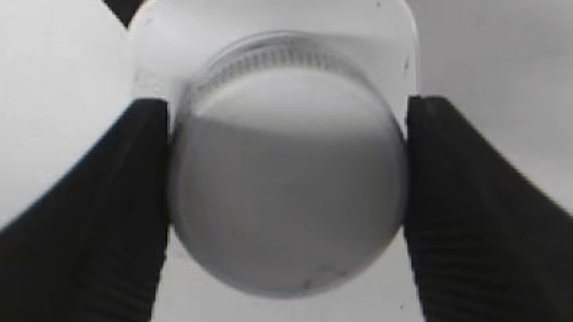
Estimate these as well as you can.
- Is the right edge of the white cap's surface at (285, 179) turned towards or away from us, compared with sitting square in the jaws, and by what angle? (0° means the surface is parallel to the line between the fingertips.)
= 0°
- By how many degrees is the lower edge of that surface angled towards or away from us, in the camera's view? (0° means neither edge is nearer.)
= Away by 22°
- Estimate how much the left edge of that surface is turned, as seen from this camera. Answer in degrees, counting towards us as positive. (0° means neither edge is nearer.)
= 0
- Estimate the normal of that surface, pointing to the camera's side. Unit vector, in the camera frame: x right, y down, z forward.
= (0.01, 0.35, -0.94)
